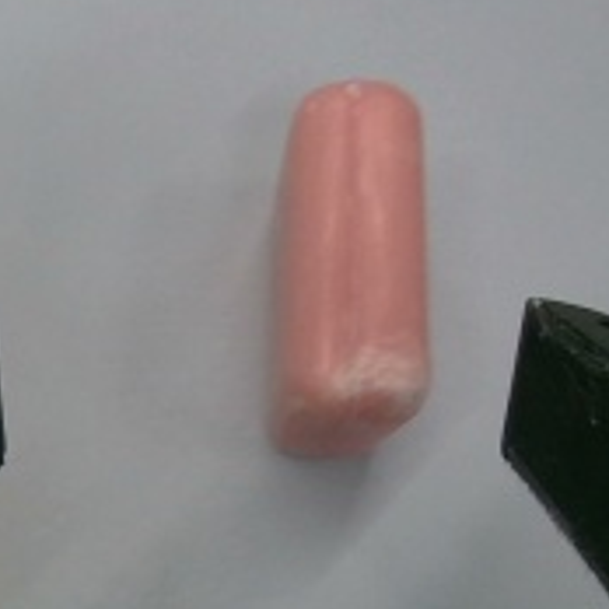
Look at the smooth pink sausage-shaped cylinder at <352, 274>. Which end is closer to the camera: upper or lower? lower
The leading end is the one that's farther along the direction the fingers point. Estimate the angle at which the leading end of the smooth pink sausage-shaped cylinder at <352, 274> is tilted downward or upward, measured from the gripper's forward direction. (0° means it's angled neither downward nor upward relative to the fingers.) 56° up
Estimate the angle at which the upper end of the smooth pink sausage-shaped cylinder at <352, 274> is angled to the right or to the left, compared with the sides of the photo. 2° right
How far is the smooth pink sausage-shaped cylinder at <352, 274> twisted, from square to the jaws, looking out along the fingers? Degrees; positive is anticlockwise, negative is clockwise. -6
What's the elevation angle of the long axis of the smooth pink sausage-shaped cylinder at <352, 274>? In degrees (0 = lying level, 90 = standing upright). 1°
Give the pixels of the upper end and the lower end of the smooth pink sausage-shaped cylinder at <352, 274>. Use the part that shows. <358, 82> and <345, 457>
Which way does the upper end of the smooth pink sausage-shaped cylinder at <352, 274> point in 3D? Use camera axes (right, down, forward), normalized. x=0.05, y=-0.93, z=0.36
